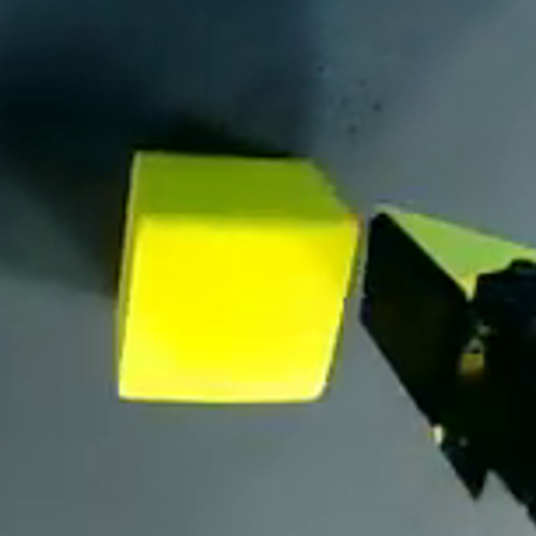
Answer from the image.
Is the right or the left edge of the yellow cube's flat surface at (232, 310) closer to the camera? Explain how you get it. Normal (right, down, forward): (0.22, 0.45, -0.87)
Result: Left
